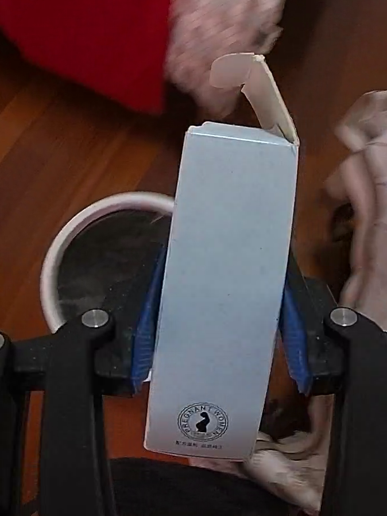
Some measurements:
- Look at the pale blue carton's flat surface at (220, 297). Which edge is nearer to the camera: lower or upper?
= The upper edge
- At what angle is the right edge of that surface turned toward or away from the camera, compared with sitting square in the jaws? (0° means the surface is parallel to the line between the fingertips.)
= Toward the camera by 3 deg
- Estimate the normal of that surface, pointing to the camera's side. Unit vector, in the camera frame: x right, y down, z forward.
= [-0.11, 0.07, -0.99]
